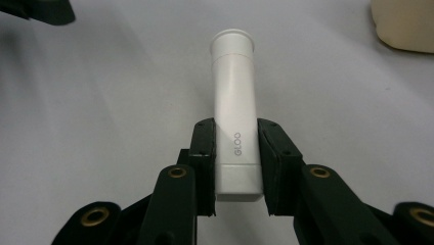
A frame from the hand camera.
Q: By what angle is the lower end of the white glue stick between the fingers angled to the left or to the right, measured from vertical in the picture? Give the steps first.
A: Ends: lower (237, 200); upper (234, 28)
Result: to the right by 1 degree
